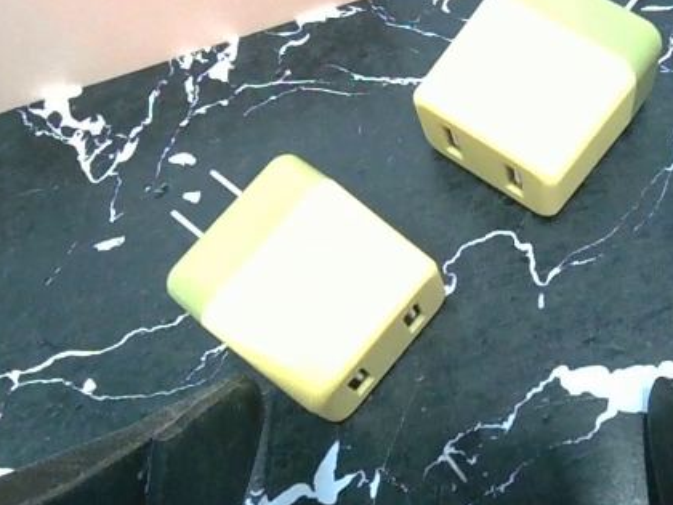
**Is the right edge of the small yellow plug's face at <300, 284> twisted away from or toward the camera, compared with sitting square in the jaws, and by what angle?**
2° toward the camera

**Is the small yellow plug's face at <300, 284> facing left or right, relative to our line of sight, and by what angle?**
16° left

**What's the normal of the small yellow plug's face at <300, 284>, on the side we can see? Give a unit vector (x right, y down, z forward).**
(-0.23, -0.25, -0.94)

